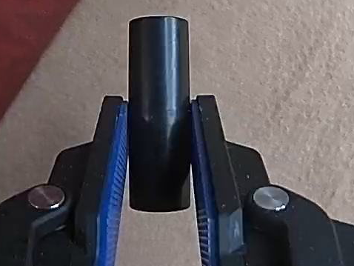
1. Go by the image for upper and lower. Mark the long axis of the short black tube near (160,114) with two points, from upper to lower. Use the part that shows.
(158,15) and (162,212)
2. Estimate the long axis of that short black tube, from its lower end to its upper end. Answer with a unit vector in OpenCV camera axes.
[-0.02, -1.00, 0.01]
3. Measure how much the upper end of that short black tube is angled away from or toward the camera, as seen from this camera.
Away by 3°
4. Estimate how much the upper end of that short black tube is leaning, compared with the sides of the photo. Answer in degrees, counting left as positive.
1
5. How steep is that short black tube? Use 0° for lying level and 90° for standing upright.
8°
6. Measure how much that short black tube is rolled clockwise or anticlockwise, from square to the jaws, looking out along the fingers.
Anticlockwise by 1°
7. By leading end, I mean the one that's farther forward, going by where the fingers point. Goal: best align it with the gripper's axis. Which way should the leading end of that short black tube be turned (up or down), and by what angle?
Turn it down by 57°
